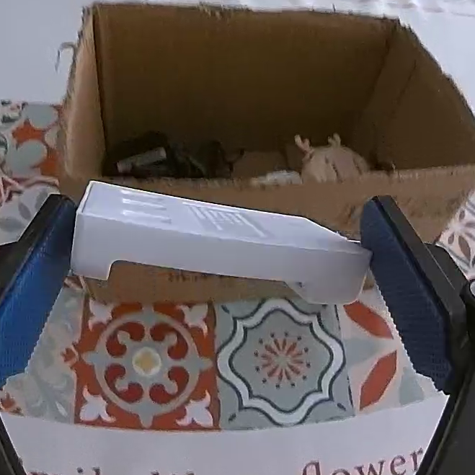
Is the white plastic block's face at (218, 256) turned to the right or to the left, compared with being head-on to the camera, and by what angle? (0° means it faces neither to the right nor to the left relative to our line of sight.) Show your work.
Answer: Normal (right, down, forward): (0.12, 0.52, -0.85)
Result: 6 degrees right
